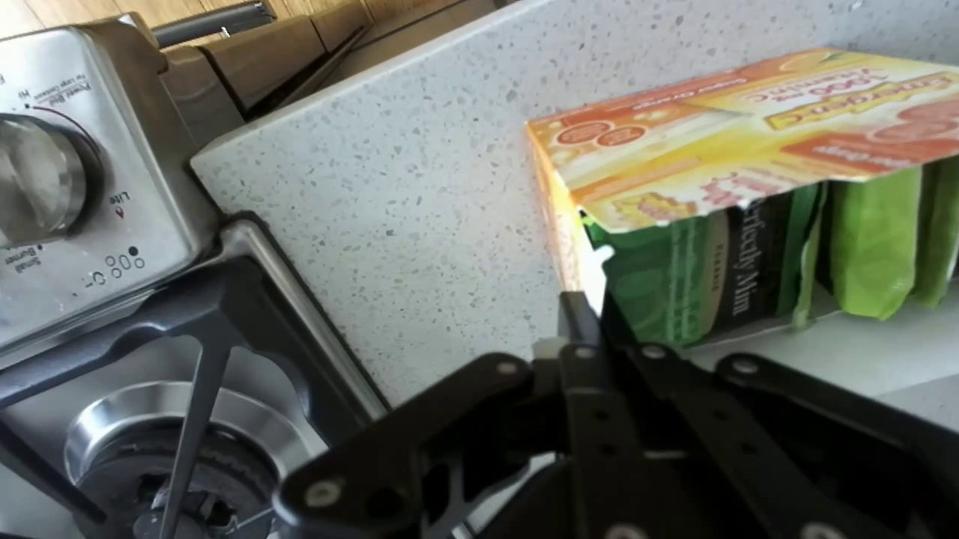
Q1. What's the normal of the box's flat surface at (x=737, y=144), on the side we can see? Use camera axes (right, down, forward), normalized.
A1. x=-0.24, y=-0.86, z=-0.45

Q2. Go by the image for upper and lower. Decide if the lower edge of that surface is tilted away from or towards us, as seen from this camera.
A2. towards

